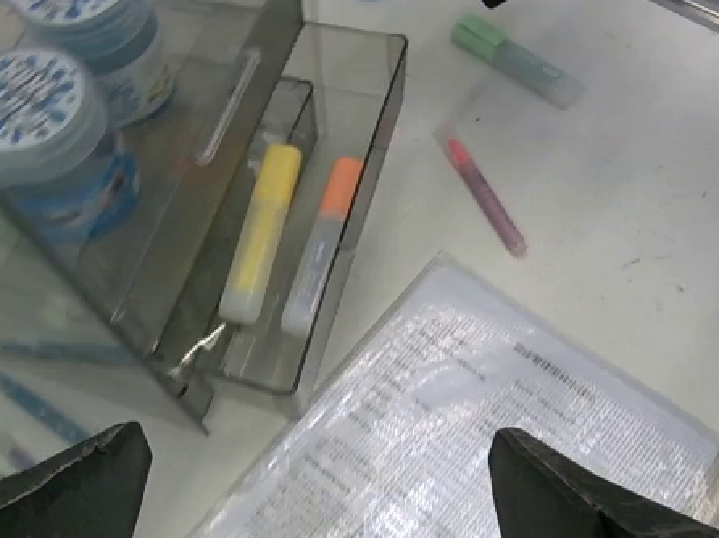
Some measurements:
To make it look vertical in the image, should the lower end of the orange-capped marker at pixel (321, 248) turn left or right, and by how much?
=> Turn it 18 degrees right
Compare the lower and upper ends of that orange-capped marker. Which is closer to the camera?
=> Lower
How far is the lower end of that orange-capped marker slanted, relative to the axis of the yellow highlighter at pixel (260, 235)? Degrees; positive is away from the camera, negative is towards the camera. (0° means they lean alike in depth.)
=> 0
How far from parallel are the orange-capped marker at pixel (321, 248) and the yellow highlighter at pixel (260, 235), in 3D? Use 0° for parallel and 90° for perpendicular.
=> 3 degrees
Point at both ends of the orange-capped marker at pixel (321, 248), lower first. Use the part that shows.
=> (293, 336) and (351, 155)
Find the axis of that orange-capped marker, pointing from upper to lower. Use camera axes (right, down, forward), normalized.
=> [-0.26, 0.87, -0.43]
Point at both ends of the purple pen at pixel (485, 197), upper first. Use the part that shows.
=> (447, 138) and (522, 255)
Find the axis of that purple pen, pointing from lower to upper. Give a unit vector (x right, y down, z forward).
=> [-0.42, -0.79, 0.46]
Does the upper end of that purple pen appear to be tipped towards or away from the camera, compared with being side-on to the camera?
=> Away
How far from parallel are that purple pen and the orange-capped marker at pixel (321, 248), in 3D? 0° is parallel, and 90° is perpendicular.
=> 40 degrees
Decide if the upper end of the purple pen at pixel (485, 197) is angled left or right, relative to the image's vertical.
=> Left
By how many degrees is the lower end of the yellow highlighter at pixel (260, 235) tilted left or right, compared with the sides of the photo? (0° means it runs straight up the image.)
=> 17 degrees left
